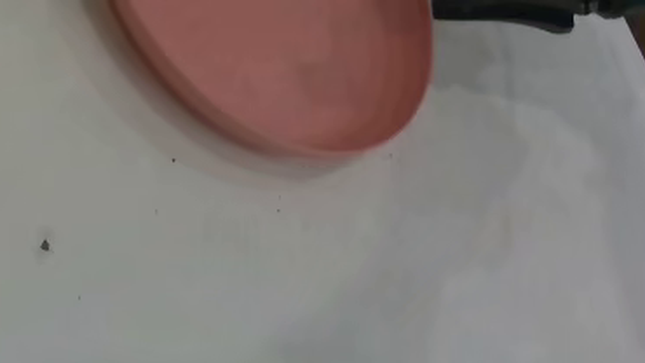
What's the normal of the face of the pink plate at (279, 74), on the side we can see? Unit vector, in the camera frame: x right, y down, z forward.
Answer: x=0.61, y=-0.43, z=-0.66
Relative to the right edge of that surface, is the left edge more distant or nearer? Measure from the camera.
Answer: Nearer.
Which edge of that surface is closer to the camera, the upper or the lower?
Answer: Lower.
